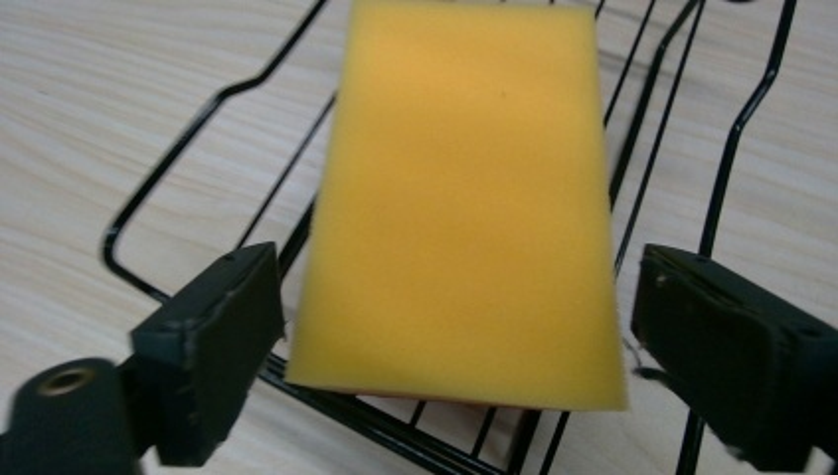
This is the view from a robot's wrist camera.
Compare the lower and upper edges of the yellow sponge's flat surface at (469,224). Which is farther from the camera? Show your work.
Normal (right, down, forward): [0.00, -0.23, -0.97]
Result: upper
